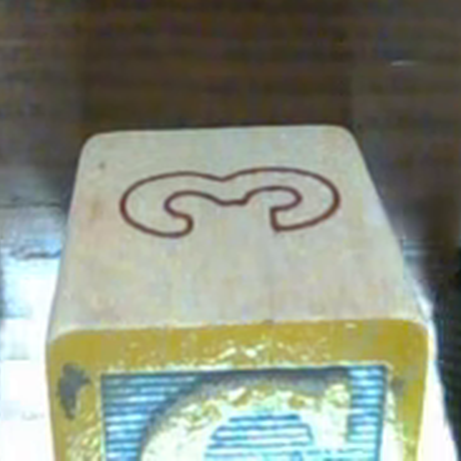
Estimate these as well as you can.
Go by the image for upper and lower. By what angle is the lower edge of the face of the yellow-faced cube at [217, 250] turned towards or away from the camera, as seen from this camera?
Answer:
51 degrees towards
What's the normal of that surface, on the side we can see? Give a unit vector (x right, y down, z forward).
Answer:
(0.00, -0.79, -0.61)
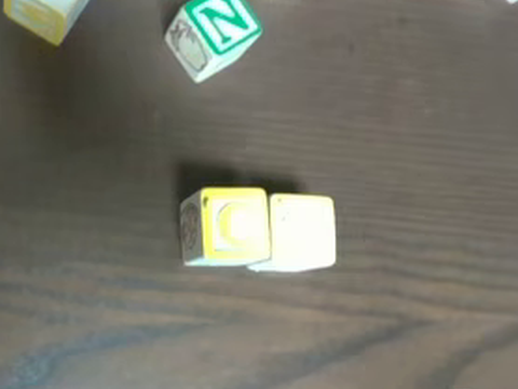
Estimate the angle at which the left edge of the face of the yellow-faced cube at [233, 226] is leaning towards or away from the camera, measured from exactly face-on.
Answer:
22 degrees towards
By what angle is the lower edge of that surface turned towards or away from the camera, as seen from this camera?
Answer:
10 degrees towards
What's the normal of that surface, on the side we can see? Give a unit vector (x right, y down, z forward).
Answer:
(0.40, -0.21, -0.89)
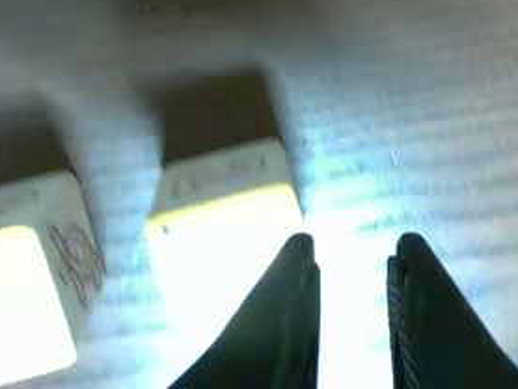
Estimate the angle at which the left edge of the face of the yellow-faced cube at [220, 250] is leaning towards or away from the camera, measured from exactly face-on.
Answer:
1 degree towards
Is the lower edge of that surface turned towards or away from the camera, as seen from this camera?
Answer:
away
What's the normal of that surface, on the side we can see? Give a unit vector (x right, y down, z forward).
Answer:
(0.07, 0.29, -0.96)
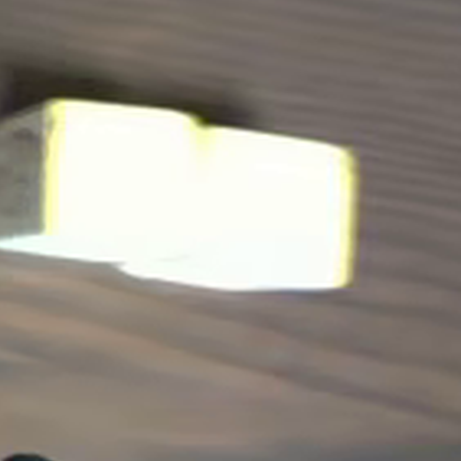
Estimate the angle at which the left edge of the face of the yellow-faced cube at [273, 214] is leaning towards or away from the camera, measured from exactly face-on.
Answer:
37 degrees towards
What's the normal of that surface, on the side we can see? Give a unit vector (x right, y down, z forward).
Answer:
(0.57, -0.08, -0.82)
